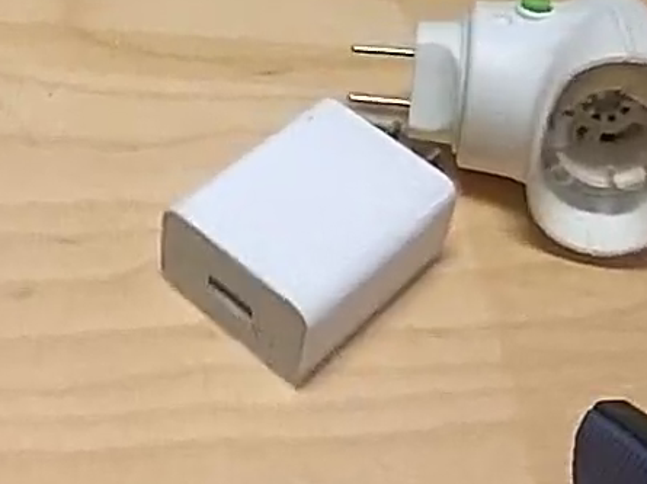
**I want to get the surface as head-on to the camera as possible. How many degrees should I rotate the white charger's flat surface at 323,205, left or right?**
Turn it 10° left

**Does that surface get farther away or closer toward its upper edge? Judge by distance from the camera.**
Farther away

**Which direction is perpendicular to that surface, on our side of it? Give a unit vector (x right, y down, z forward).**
(0.14, -0.62, -0.77)

